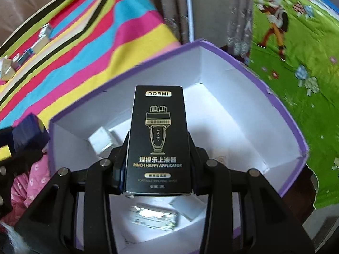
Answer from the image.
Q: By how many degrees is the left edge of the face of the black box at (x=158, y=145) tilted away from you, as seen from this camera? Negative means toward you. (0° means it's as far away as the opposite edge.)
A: 0
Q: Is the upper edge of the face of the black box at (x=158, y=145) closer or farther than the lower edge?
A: farther
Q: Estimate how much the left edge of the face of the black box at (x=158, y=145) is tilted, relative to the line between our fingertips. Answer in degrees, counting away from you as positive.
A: 0
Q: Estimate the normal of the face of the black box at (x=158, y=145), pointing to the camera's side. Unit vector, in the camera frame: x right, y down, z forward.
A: (0.07, -0.46, -0.88)
